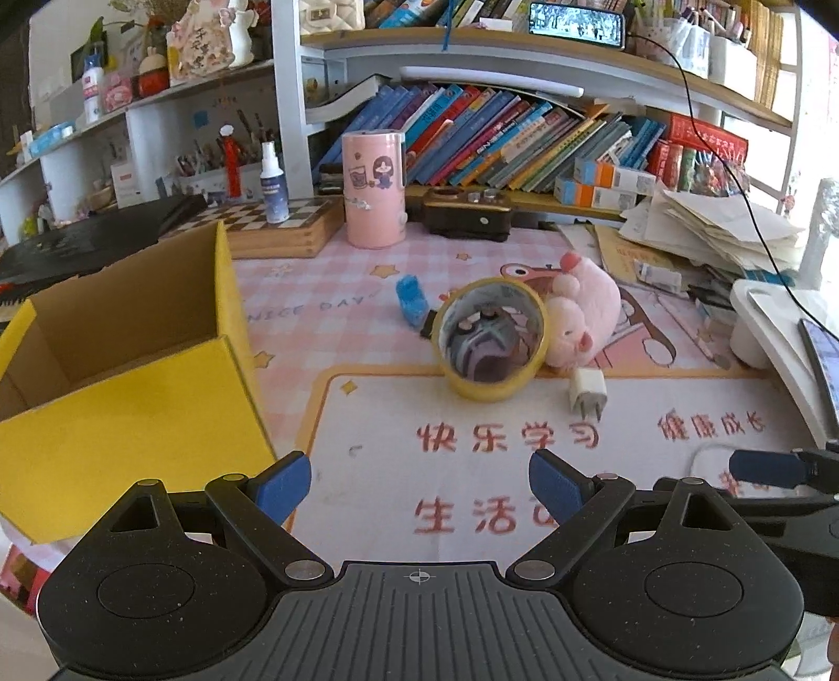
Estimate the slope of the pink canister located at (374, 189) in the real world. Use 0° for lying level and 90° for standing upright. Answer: 89 degrees
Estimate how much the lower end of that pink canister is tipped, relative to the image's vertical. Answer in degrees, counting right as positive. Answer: 4
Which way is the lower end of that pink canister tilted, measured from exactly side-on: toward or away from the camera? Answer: away from the camera
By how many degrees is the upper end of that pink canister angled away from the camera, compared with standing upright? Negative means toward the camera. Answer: 0
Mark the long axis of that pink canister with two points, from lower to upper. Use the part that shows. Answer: (379, 249) and (370, 130)
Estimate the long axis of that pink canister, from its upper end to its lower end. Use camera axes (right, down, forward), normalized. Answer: x=0.03, y=0.80, z=0.60
